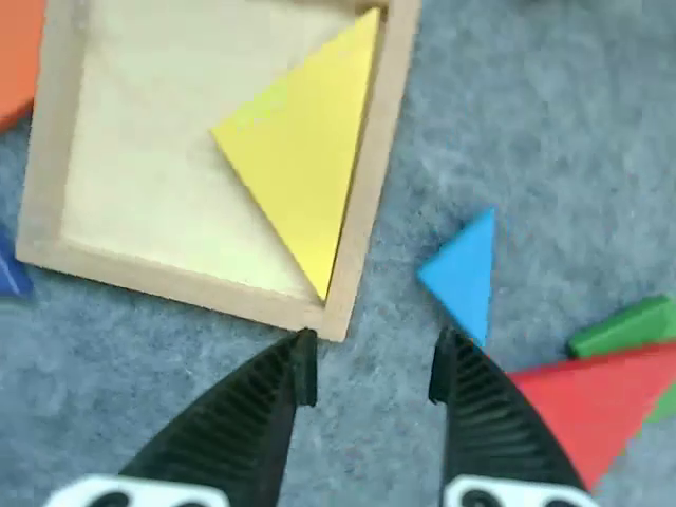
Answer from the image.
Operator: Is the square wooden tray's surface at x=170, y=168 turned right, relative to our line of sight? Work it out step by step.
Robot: Normal (right, down, forward): x=-0.09, y=0.12, z=-0.99
Result: no
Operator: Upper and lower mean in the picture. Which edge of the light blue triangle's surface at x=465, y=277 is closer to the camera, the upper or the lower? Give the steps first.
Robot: Normal (right, down, forward): x=-0.06, y=0.09, z=-0.99
Result: the upper edge
